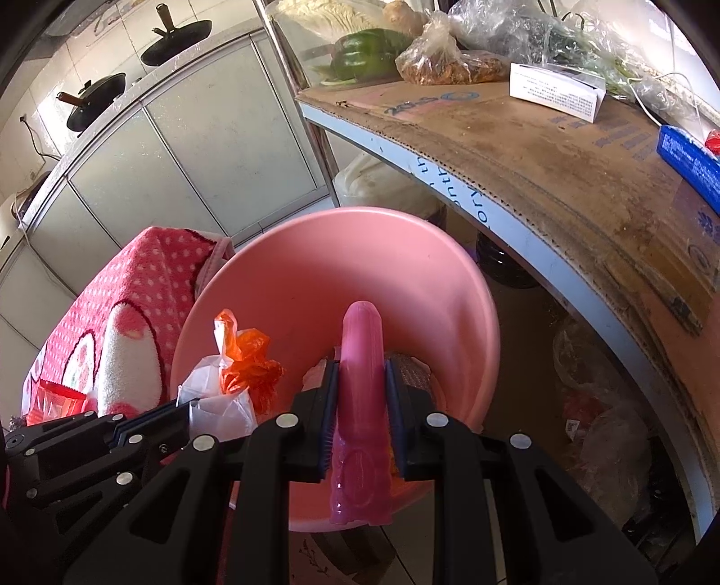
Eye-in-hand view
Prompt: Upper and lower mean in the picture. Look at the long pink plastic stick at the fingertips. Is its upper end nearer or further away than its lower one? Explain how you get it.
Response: Ends: upper (363,301); lower (361,525)
Axis, lower to upper (right, down, forward): [0.01, -0.81, 0.58]
Result: Further away.

